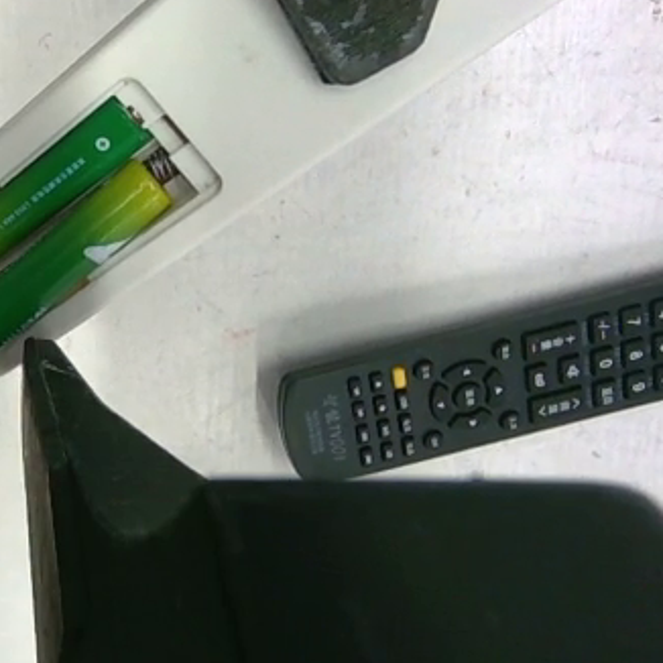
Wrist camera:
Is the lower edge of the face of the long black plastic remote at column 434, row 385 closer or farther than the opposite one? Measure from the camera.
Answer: Farther.
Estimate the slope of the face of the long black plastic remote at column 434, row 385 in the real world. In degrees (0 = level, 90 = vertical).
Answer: 4°.
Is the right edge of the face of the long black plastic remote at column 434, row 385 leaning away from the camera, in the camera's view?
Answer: Yes.
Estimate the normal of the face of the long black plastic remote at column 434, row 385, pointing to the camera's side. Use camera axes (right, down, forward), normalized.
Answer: [0.36, 0.36, -0.86]
